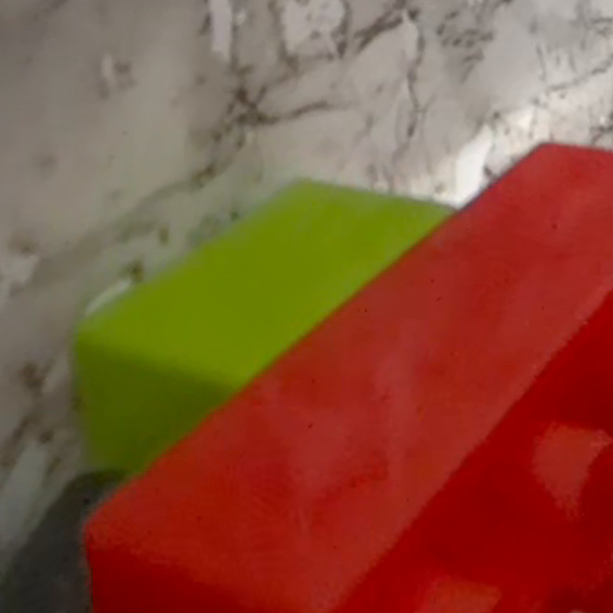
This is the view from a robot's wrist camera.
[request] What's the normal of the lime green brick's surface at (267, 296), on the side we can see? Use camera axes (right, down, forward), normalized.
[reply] [-0.14, -0.88, -0.45]
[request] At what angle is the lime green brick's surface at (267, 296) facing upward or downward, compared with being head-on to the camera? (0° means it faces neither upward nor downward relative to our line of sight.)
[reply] upward by 64 degrees
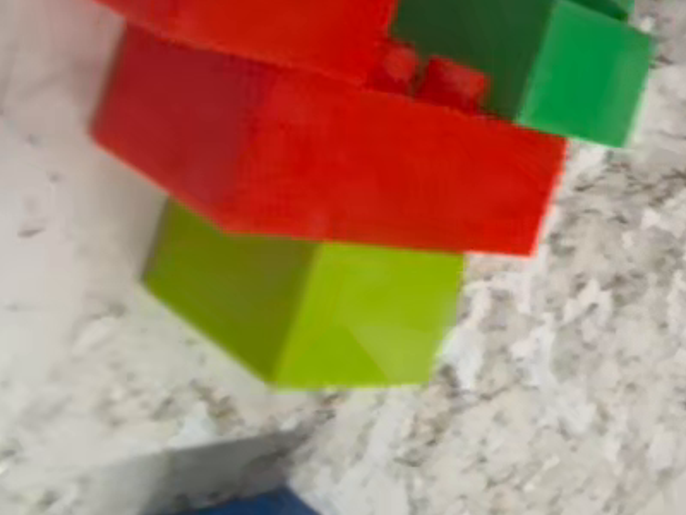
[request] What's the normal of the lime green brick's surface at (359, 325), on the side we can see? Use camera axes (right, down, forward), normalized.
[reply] [0.61, 0.43, -0.67]
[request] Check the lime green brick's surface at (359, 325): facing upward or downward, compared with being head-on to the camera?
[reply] downward
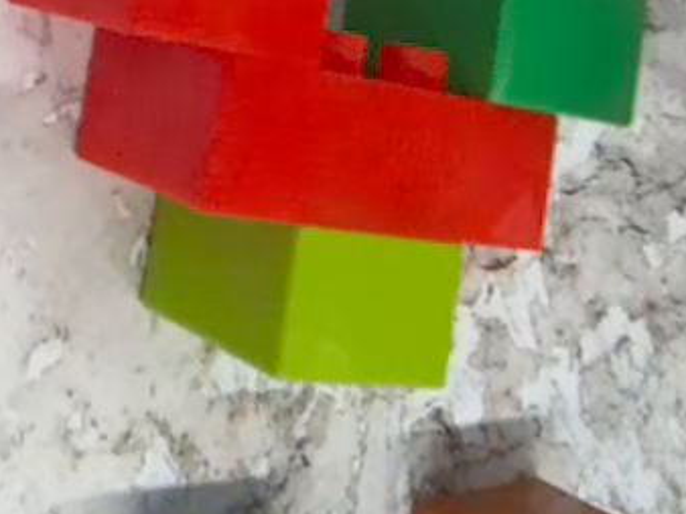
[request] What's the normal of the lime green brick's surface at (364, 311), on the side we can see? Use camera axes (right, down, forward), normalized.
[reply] [0.63, 0.32, -0.70]
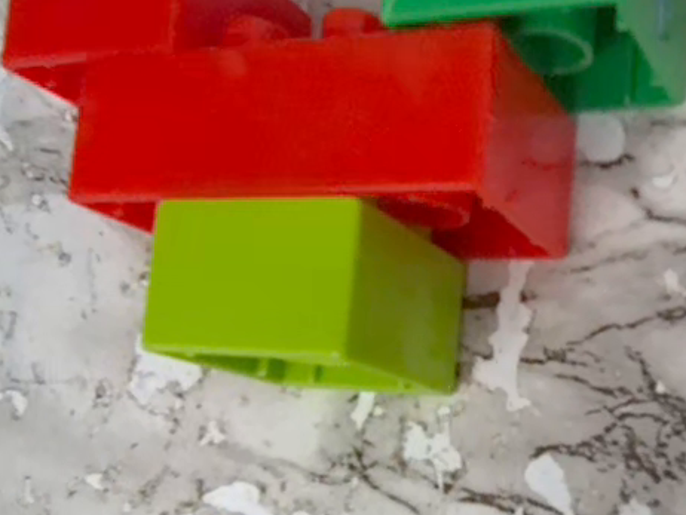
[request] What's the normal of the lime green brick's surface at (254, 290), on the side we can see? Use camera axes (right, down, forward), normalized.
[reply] [-0.51, -0.23, -0.83]
